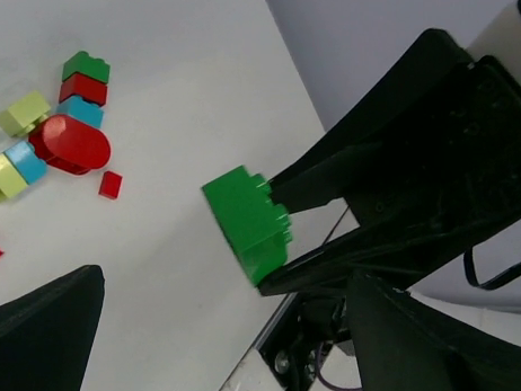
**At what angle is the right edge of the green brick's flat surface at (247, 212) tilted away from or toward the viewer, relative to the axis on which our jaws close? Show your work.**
Normal (right, down, forward): [-0.01, -0.46, -0.89]
Line between the fingertips: [1.00, 0.01, 0.05]
Result: toward by 3°

